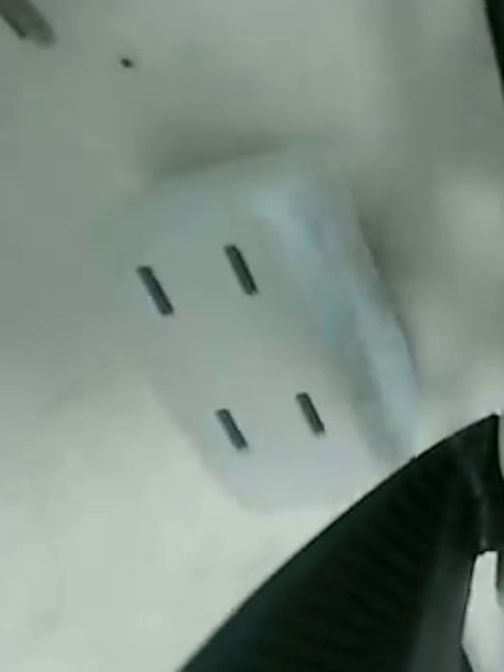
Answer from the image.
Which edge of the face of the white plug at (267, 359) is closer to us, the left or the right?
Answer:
the right edge
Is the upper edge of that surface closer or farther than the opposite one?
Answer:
closer
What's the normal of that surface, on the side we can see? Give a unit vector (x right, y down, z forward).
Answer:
(-0.27, 0.48, -0.84)
